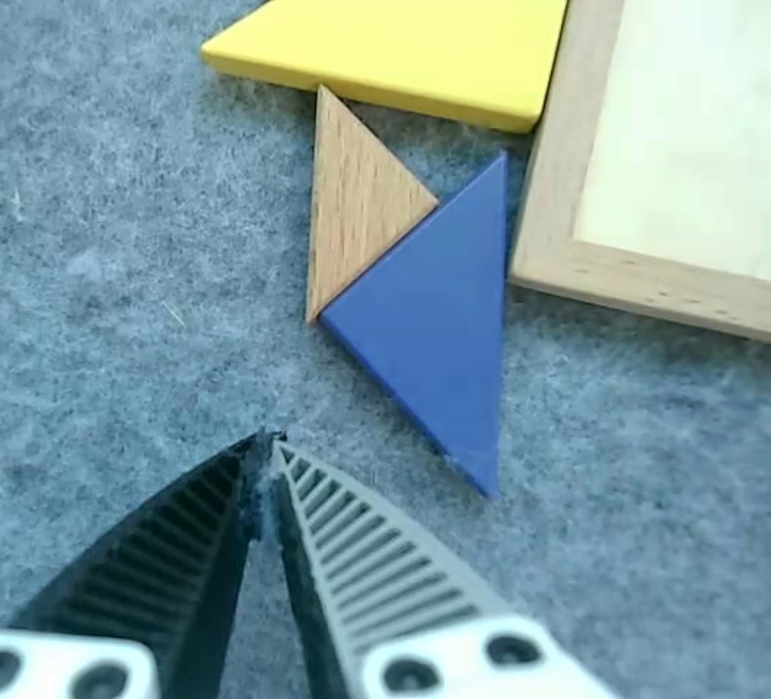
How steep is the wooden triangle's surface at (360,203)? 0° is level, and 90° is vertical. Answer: 1°.
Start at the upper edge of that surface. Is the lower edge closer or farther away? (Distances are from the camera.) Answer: Closer.
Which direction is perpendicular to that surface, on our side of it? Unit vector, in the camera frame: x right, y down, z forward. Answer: [0.02, -0.09, -1.00]
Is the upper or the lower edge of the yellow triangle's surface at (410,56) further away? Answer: The upper edge.
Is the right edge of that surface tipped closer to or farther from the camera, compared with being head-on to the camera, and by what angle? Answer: 3° farther from the camera.
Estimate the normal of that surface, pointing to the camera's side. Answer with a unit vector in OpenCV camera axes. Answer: [0.03, -0.08, -1.00]
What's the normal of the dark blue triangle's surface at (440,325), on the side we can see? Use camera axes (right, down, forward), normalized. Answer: [0.05, -0.09, -0.99]
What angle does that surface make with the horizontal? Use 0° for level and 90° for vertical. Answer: 2°.
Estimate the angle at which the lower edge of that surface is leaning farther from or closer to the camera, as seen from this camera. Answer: 7° closer to the camera.
